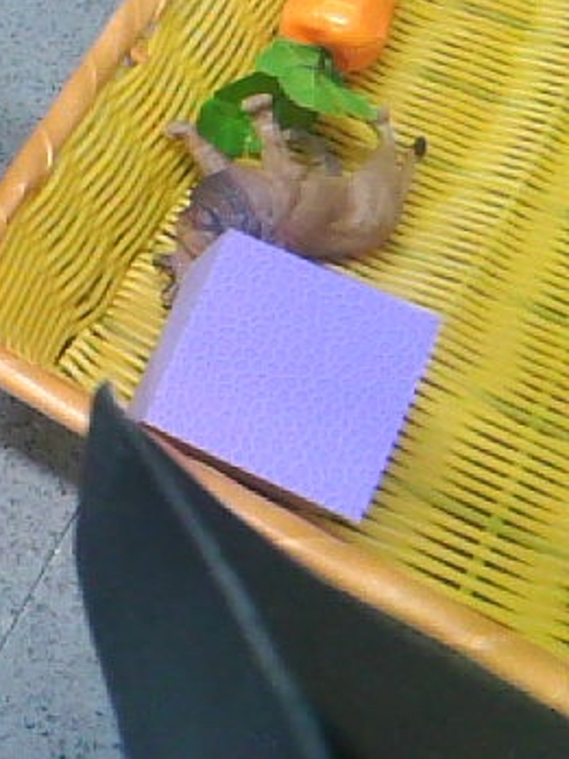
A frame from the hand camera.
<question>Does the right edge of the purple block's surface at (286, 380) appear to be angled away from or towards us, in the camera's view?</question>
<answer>away</answer>
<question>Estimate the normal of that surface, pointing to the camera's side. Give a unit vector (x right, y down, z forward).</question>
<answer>[0.26, -0.06, -0.96]</answer>
